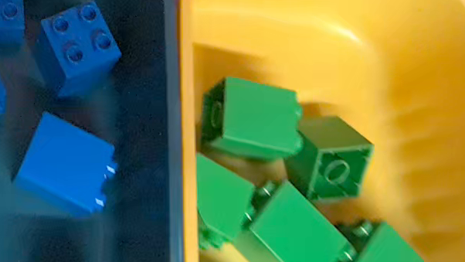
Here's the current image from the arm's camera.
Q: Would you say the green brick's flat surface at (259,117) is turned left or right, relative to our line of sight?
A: Right
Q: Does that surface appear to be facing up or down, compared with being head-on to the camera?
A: Up
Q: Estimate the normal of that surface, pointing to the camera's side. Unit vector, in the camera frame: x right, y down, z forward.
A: x=0.41, y=-0.23, z=-0.88
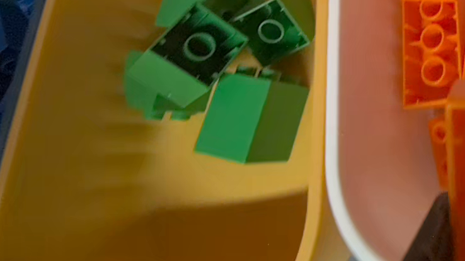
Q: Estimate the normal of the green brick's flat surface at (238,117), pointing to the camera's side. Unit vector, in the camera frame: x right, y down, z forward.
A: x=-0.66, y=-0.10, z=-0.75
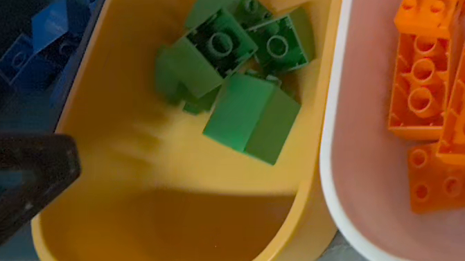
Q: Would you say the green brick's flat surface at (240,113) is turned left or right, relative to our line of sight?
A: Left
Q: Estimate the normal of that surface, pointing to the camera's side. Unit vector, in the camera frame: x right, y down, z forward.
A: x=-0.55, y=-0.33, z=-0.77
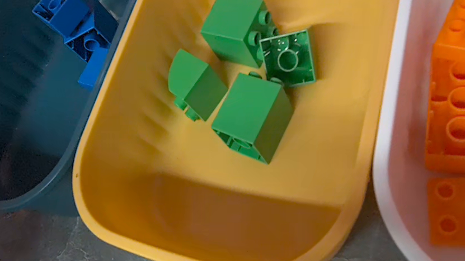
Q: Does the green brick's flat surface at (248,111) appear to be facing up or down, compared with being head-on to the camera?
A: Up
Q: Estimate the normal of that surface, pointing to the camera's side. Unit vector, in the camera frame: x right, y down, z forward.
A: x=-0.38, y=-0.42, z=-0.82
